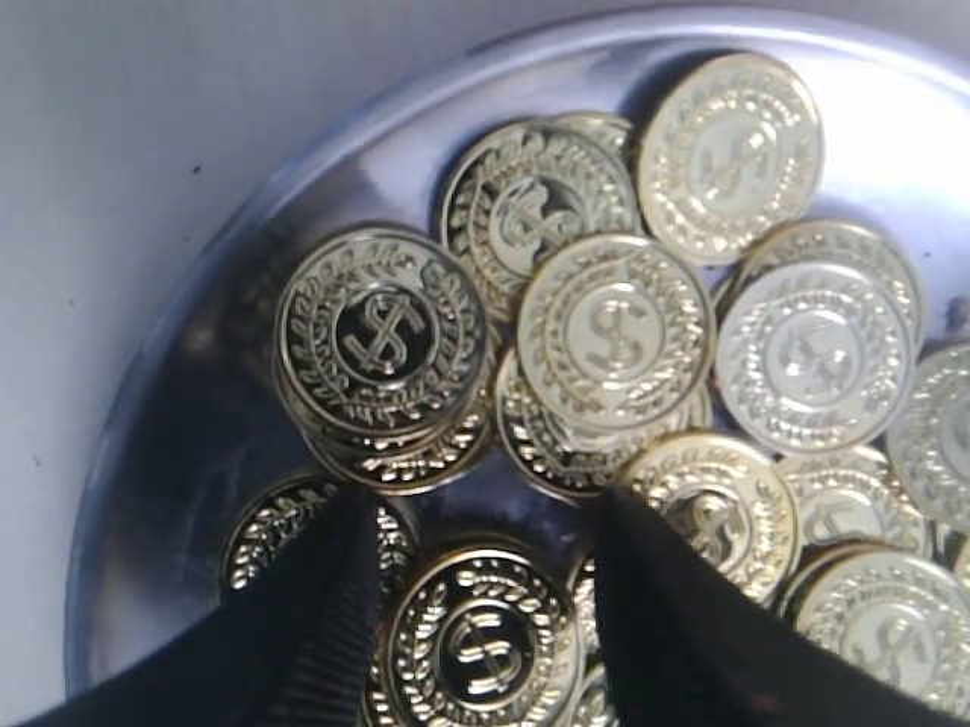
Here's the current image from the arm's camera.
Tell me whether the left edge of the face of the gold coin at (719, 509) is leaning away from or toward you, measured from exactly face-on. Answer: Toward.
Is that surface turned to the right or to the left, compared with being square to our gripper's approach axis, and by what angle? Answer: Right by 4 degrees.
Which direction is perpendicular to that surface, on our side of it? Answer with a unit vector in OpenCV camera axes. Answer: (0.09, 0.04, -1.00)
